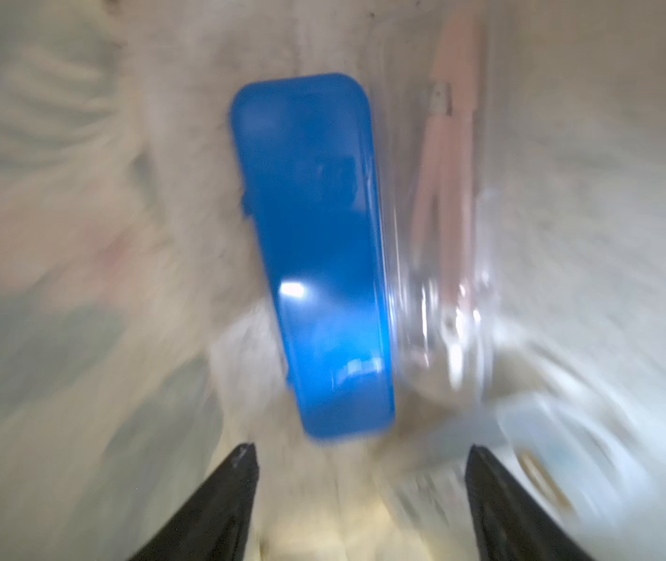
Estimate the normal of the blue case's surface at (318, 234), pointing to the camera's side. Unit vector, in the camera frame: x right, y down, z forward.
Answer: (-0.04, 0.35, -0.94)
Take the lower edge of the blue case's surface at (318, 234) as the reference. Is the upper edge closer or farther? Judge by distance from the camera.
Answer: Closer
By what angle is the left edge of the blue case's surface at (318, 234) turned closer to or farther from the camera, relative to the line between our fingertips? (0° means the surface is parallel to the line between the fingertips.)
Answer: Closer by 4 deg
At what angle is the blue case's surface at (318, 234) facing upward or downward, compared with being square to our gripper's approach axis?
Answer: Up by 6 deg
